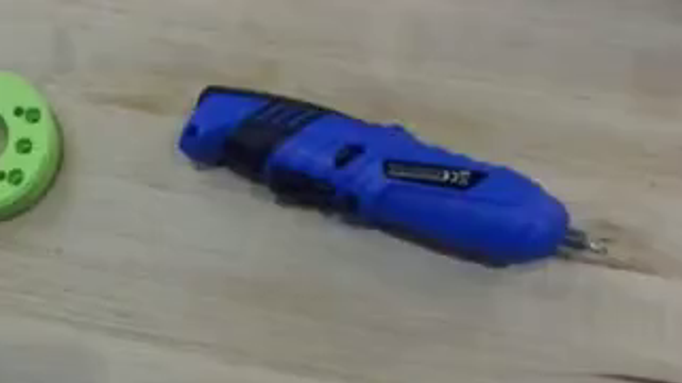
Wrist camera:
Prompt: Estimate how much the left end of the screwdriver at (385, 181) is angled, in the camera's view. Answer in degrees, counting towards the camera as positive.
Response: -1

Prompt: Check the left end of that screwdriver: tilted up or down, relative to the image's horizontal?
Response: Up.

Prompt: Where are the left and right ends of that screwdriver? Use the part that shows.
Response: (189, 111) and (601, 257)

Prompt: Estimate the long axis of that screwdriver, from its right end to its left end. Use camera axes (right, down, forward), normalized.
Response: x=-0.93, y=-0.36, z=0.05

